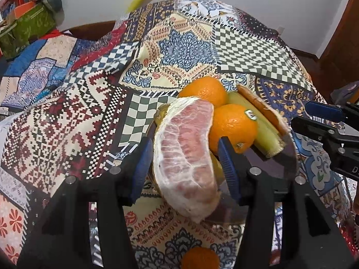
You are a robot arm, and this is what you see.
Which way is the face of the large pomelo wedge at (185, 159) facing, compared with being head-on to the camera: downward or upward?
up

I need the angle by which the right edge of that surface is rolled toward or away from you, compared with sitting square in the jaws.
1° away

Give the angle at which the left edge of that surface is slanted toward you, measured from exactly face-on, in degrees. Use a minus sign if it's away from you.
2

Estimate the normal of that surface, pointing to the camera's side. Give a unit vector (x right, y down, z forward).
[0.00, -0.41, -0.91]

